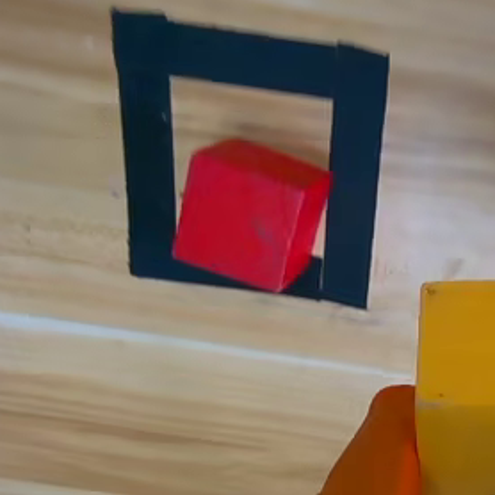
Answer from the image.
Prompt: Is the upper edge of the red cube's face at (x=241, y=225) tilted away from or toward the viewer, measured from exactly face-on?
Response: Toward.

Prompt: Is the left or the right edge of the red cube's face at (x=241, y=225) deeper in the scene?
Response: Left.

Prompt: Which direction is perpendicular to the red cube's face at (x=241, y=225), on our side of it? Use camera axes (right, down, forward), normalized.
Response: (-0.34, 0.29, -0.89)

